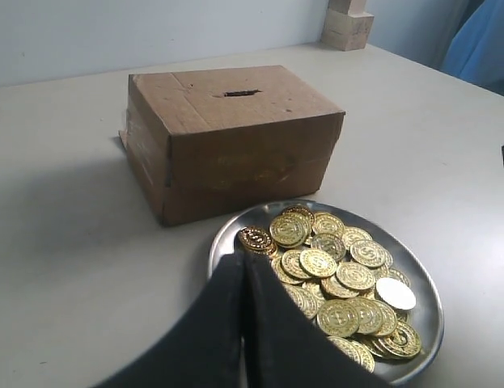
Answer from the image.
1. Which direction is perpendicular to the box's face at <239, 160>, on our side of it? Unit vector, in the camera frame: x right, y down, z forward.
x=0.48, y=0.60, z=-0.64
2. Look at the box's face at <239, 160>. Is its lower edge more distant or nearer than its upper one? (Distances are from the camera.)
More distant.
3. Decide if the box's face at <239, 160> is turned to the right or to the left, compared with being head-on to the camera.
Right.
